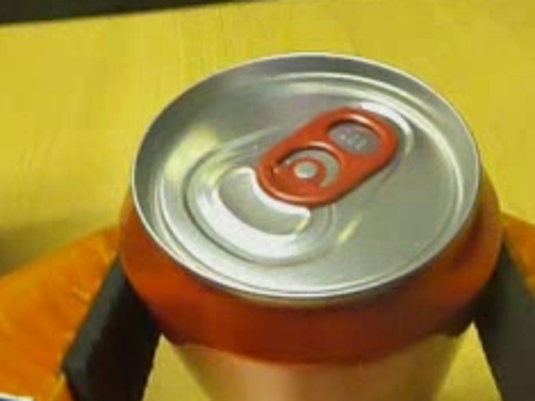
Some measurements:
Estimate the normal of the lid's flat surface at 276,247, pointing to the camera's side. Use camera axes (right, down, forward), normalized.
(-0.09, -0.39, -0.92)

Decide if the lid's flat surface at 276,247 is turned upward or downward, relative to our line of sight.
Up.

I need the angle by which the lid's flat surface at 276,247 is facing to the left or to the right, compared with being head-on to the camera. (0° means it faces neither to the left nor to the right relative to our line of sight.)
5° left.

